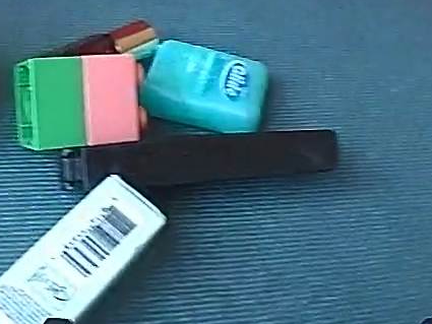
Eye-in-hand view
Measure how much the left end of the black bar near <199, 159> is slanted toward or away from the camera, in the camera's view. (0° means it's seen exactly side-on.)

16 deg toward the camera

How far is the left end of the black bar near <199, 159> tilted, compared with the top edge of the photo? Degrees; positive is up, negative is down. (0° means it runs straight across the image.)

-4

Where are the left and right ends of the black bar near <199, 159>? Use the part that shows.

<60, 169> and <337, 150>

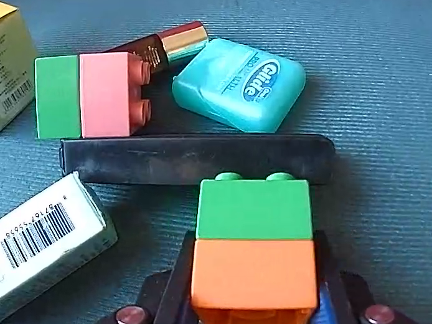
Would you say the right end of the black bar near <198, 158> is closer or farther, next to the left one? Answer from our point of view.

closer

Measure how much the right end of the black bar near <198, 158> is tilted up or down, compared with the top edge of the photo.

3 deg up

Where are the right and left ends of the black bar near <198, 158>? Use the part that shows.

<336, 150> and <60, 165>

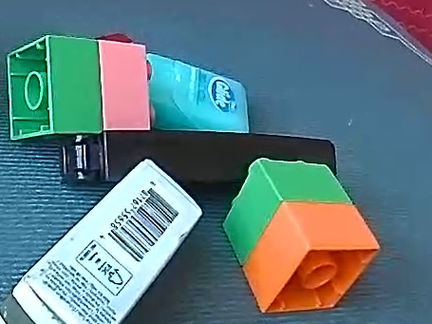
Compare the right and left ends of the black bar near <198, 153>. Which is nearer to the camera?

the left end

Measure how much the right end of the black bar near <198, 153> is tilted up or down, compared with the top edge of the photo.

2 deg up

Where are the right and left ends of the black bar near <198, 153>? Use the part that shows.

<336, 149> and <60, 161>

